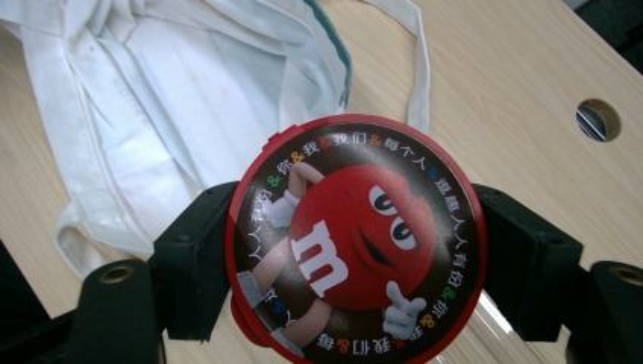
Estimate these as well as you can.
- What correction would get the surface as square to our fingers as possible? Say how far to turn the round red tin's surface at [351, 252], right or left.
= 0°
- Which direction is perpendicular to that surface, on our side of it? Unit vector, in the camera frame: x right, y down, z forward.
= (0.00, -0.08, -1.00)
